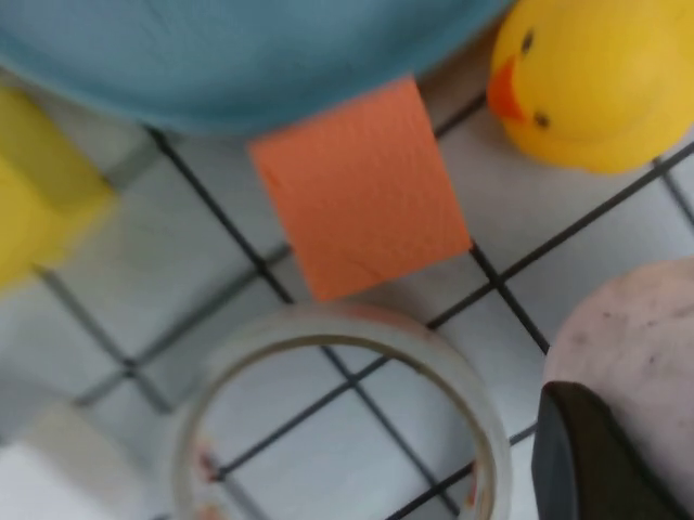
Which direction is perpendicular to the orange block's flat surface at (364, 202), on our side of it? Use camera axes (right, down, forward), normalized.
x=-0.05, y=0.21, z=-0.98
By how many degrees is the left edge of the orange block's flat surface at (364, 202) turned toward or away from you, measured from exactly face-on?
away by 1°
